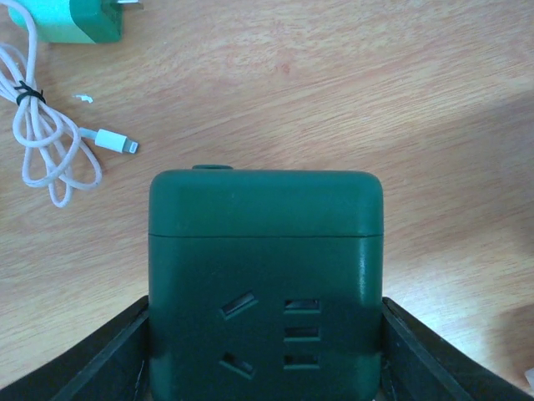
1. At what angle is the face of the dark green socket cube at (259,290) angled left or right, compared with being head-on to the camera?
1° right.
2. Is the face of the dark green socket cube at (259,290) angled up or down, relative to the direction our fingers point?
Up.
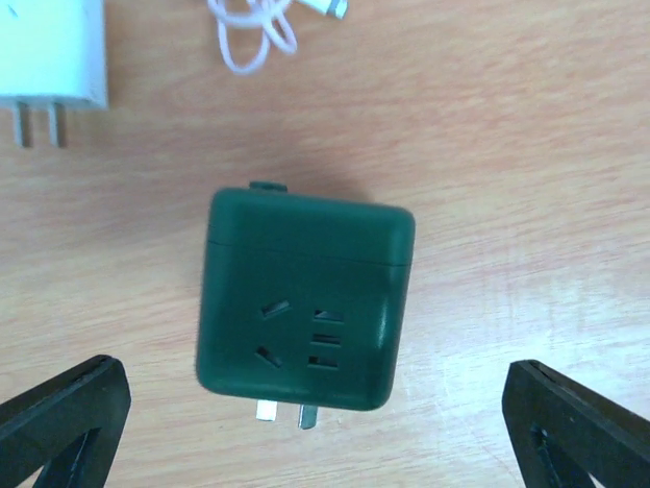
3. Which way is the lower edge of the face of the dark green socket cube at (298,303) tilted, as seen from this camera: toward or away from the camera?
Away.
